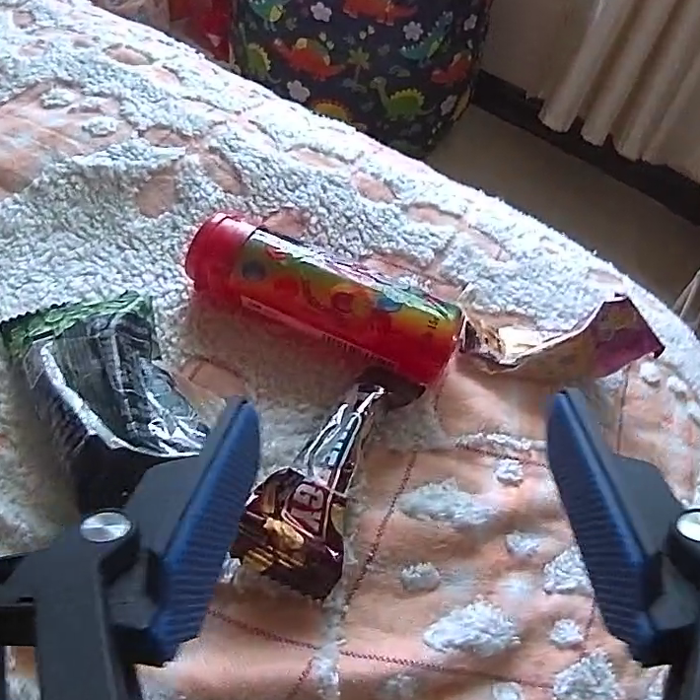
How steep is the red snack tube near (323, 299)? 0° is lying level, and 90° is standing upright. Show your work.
Ends: right (459, 354); left (189, 241)
Axis, left to right (right, down, forward): (0.92, 0.38, -0.06)
Up: (0.25, -0.59, -0.76)
Result: 3°
